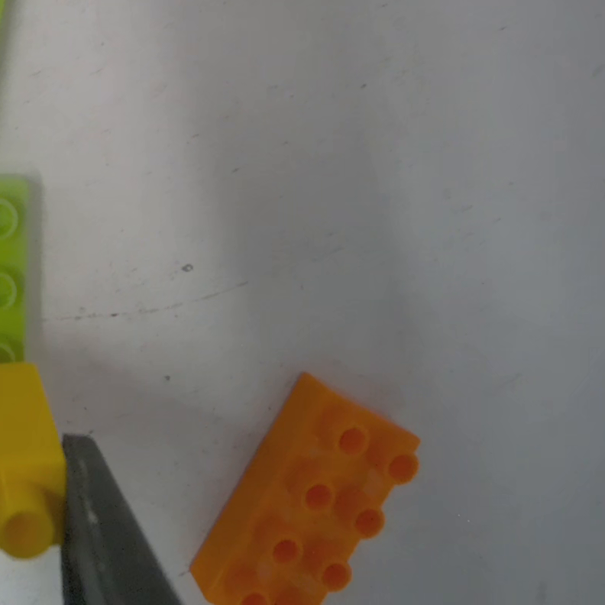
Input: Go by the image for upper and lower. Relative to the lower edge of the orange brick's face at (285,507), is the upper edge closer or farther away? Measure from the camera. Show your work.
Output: Normal (right, down, forward): x=0.57, y=0.29, z=-0.77
Result: Closer.
